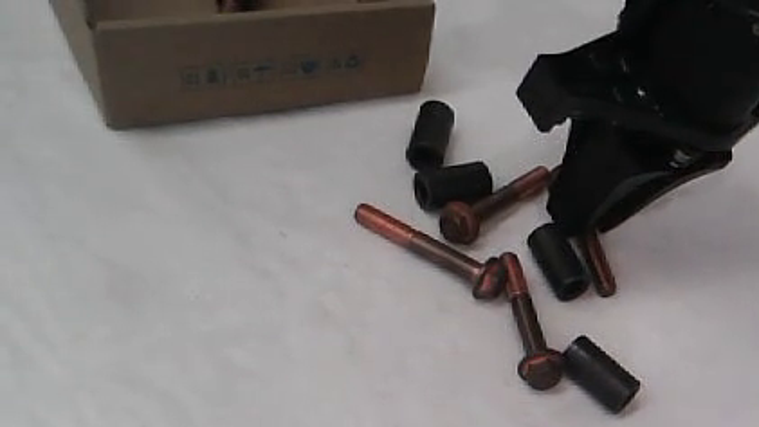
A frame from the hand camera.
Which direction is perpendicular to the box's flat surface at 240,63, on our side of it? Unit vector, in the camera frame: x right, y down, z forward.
[0.39, 0.69, -0.61]

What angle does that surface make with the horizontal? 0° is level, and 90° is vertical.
90°

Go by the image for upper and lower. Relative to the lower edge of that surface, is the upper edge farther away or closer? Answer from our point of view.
closer

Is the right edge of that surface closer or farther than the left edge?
farther

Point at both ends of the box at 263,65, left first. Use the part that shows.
69,78 and 437,55

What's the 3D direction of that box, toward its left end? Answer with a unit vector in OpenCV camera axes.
[-0.91, 0.17, -0.38]

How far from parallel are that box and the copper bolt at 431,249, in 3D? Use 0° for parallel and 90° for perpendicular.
59°

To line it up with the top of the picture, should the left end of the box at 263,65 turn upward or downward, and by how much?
turn it 4° up

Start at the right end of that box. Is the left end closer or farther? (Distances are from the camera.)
closer

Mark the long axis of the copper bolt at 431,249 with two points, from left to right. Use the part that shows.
356,209 and 503,288

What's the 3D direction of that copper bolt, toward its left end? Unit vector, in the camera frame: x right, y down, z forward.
[-0.82, -0.43, 0.39]

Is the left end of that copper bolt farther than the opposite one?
yes

